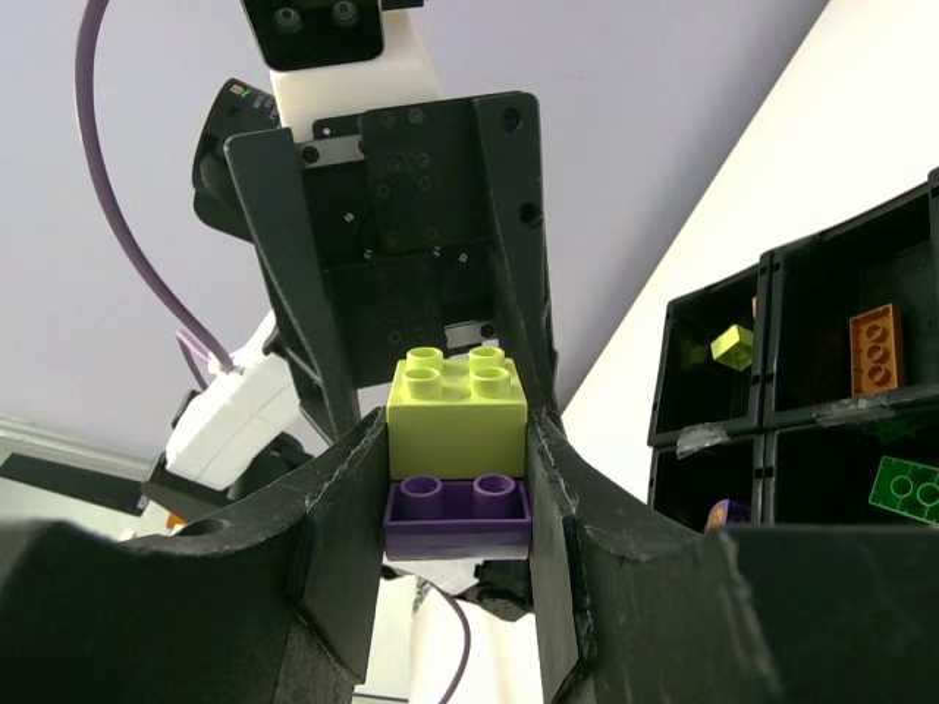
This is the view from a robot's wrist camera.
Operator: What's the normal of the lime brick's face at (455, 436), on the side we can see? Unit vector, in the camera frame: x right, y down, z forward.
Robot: (0.01, 0.26, -0.97)
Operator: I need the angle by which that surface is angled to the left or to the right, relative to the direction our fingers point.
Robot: right by 3°
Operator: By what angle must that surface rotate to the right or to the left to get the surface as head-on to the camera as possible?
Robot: turn it right by 1°
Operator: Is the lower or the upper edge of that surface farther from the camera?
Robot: lower
